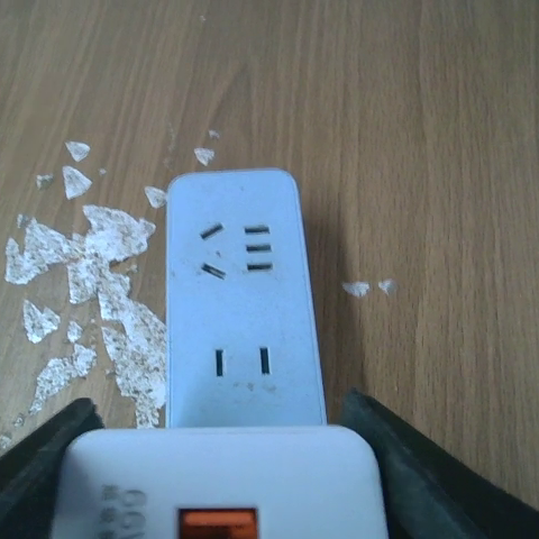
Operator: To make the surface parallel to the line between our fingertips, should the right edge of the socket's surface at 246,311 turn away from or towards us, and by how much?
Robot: Turn it 6 deg away from us
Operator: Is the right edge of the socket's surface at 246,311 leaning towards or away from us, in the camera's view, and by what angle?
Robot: 4 deg towards
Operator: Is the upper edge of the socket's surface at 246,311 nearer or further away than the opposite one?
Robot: Further away
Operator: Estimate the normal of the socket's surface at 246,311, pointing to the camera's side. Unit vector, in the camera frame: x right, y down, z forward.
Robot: x=-0.01, y=-0.37, z=-0.93
